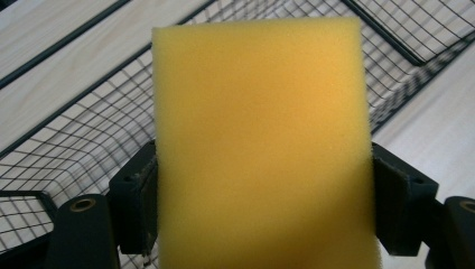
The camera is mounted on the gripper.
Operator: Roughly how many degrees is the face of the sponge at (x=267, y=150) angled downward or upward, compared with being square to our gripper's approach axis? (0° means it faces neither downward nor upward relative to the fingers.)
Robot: 17 degrees up
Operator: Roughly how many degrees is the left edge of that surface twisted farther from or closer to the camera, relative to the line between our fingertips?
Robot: 0 degrees
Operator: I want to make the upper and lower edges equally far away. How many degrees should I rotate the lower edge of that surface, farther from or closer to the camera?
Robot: turn it 4 degrees closer to the camera
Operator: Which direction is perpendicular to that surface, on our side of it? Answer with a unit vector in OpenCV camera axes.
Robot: x=0.00, y=0.01, z=-1.00
